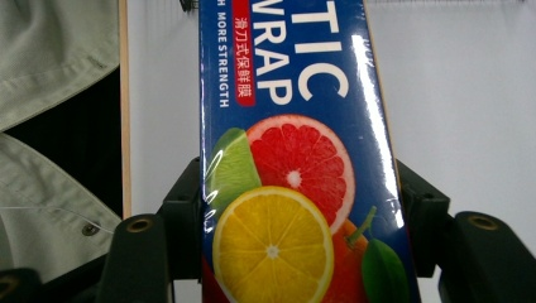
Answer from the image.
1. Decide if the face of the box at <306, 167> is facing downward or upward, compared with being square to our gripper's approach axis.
Upward
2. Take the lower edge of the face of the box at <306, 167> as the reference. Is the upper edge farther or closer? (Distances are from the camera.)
Farther
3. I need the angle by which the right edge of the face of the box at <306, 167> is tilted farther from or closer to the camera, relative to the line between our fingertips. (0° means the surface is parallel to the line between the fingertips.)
0 degrees
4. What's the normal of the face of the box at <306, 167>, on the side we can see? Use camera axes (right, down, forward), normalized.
x=0.01, y=-0.23, z=-0.97
